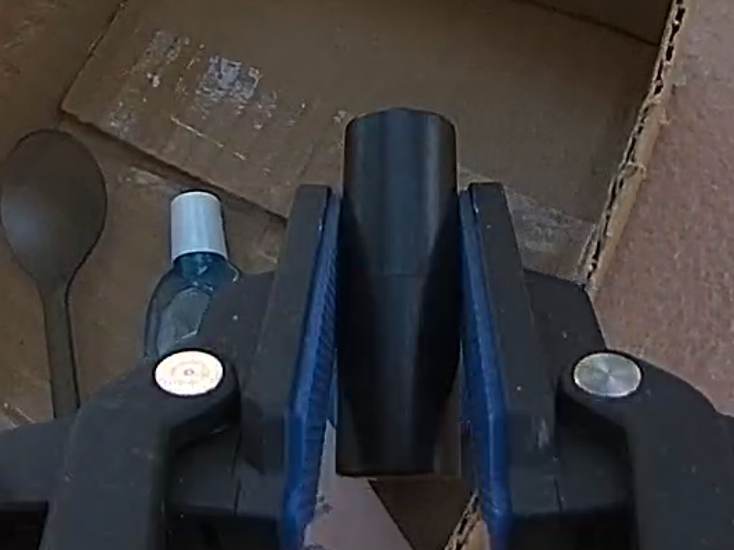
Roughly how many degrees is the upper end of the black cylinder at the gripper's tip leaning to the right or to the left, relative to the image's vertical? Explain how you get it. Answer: Ends: upper (401, 110); lower (393, 476)
Result: Right by 1 degree
